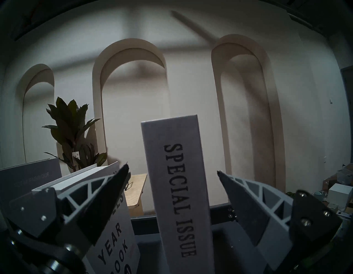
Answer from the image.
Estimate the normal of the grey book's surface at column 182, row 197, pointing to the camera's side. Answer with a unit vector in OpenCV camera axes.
x=0.06, y=0.03, z=-1.00
